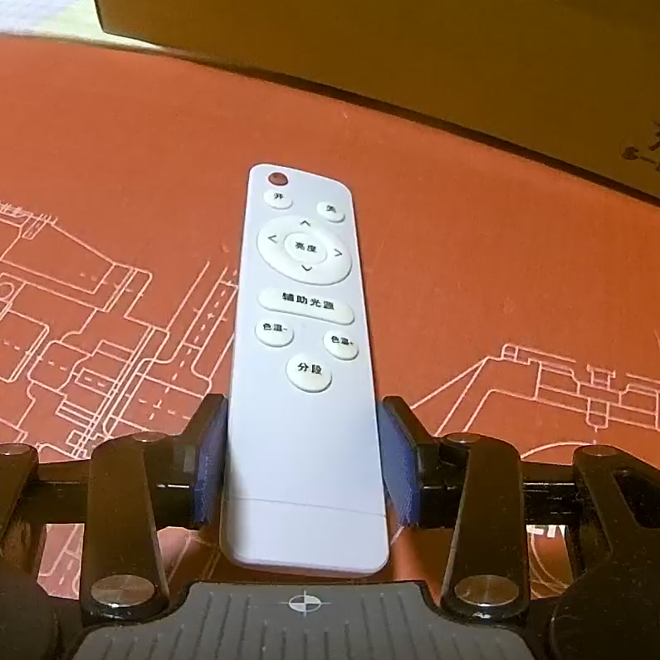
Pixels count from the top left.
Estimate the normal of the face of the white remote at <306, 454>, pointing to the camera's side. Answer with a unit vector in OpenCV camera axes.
[0.22, -0.61, -0.76]
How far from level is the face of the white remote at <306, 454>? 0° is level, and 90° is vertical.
12°
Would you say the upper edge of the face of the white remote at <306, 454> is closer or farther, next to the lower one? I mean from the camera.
farther
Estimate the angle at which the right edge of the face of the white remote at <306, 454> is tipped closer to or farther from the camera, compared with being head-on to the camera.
farther by 13°
